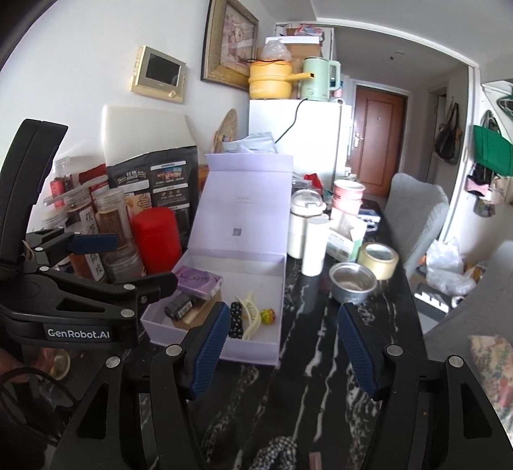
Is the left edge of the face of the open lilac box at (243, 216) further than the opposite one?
Yes.
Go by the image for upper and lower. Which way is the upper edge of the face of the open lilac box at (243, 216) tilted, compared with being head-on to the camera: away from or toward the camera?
Away.
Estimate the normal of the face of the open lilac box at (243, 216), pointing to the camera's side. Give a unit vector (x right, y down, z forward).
[-0.11, -0.41, -0.90]
